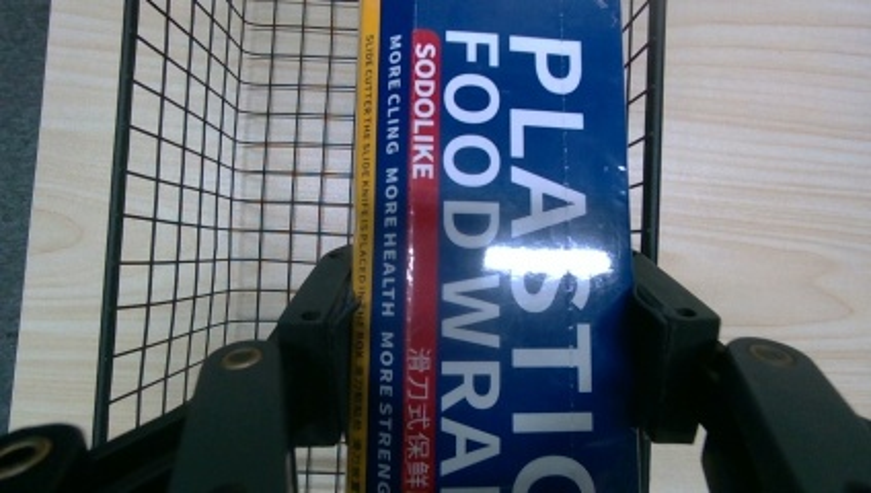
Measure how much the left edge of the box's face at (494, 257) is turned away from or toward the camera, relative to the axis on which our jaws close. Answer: toward by 4°
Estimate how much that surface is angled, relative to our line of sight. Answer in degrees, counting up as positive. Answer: 5
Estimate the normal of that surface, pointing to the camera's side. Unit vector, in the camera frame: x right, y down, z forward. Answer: [0.06, -0.11, -0.99]
